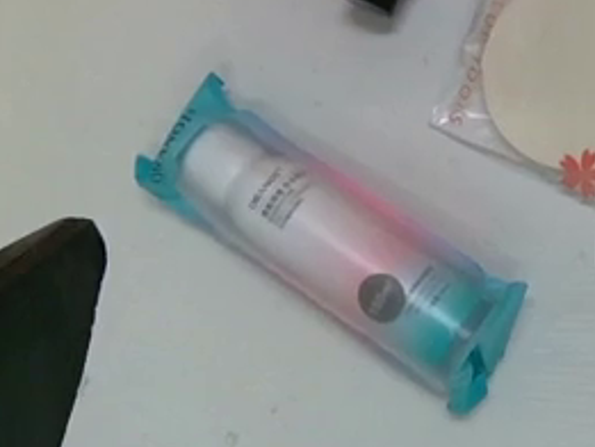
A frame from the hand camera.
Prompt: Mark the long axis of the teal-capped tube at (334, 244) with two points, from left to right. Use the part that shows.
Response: (169, 120) and (503, 369)

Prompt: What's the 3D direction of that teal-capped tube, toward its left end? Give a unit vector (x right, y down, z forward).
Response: (-0.74, -0.56, 0.37)

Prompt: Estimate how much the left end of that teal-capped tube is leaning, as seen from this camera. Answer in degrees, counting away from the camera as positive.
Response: 20

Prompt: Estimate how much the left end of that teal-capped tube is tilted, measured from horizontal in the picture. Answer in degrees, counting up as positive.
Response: 37

